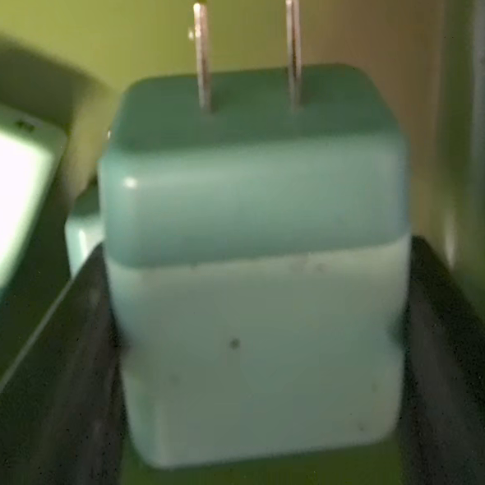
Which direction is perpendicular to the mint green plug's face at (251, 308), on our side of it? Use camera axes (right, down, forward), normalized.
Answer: [0.07, 0.52, -0.85]
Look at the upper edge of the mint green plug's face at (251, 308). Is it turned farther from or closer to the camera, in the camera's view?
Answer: Closer.
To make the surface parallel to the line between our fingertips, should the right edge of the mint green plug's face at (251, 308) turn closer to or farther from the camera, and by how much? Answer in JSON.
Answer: {"turn": "closer", "degrees": 4}
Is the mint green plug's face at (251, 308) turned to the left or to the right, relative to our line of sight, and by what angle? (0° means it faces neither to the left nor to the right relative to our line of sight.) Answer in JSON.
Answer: {"direction": "right", "degrees": 6}
